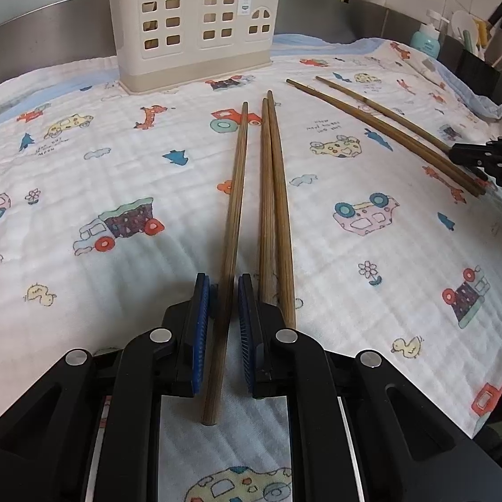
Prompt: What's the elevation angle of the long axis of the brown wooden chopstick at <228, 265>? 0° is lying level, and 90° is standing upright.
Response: 0°

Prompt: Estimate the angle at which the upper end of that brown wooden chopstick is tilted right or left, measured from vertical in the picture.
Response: Right by 6°

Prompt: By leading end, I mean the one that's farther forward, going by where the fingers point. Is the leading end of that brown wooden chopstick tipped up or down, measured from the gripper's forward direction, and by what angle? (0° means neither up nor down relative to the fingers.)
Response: Up by 35°

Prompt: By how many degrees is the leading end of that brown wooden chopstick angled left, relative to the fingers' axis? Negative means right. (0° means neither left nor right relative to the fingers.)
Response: -7

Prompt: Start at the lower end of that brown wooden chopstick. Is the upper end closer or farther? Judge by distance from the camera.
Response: Farther

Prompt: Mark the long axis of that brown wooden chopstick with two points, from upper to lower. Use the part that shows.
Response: <245, 102> and <209, 425>

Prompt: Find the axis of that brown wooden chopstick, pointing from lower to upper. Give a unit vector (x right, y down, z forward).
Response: [0.05, -0.85, 0.53]

